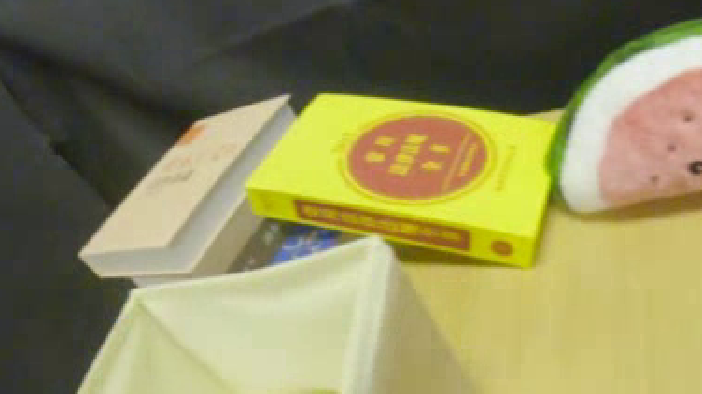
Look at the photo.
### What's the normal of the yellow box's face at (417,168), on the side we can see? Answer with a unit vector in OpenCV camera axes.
[-0.15, -0.70, -0.70]

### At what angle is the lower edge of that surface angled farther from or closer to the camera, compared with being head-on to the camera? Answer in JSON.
{"direction": "closer", "degrees": 48}

